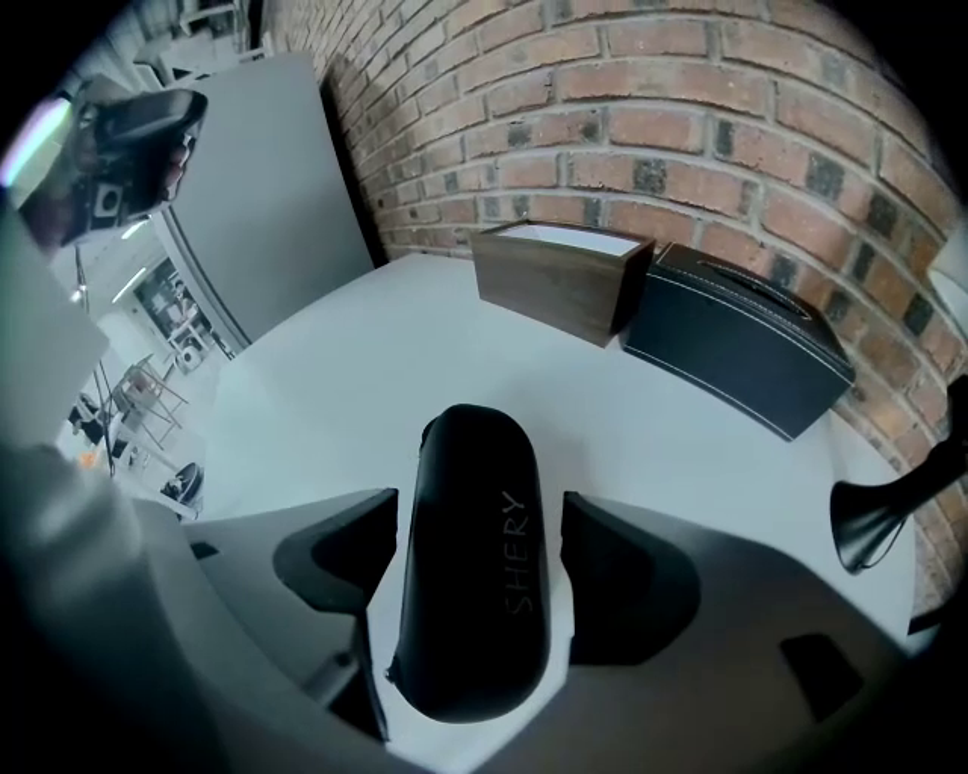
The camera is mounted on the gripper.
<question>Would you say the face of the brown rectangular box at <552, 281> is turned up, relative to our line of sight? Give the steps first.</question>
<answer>Normal (right, down, forward): (-0.73, 0.56, -0.40)
Result: no</answer>
